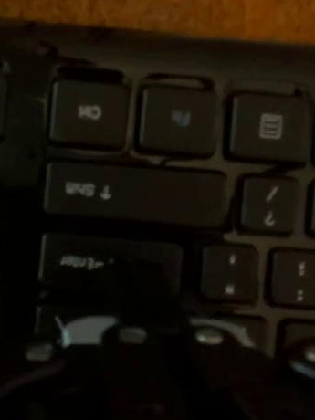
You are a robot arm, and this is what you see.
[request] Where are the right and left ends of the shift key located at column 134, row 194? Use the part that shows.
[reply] column 227, row 202 and column 45, row 187
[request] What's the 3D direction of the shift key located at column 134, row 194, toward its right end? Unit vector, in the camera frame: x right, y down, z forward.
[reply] [0.97, 0.09, 0.23]
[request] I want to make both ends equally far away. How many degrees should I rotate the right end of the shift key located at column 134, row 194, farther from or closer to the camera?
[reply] turn it 12° closer to the camera
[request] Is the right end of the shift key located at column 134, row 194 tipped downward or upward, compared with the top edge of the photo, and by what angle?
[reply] 5° down
